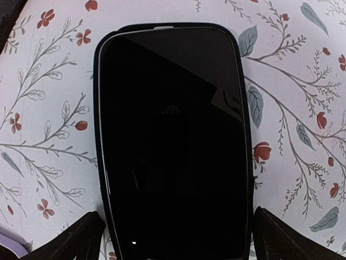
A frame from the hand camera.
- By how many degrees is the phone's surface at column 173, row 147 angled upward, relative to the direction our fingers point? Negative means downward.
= 25
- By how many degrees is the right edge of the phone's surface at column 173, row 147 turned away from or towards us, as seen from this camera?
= 2 degrees away from us.
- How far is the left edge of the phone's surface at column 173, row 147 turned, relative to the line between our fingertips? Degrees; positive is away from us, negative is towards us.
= -3
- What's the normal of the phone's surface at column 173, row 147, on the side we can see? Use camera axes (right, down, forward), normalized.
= x=0.03, y=0.01, z=-1.00
